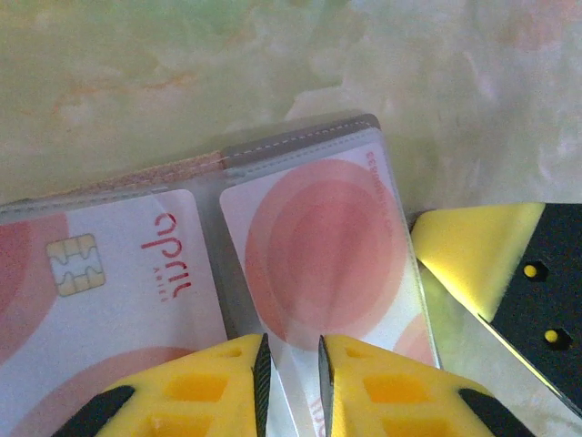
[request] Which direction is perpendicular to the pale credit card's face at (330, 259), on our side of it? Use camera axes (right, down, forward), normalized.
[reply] x=0.45, y=0.02, z=-0.89
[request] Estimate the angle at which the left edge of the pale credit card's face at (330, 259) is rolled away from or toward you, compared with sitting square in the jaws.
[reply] Toward me by 28°.
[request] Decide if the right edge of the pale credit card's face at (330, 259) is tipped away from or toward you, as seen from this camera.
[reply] Away from me.
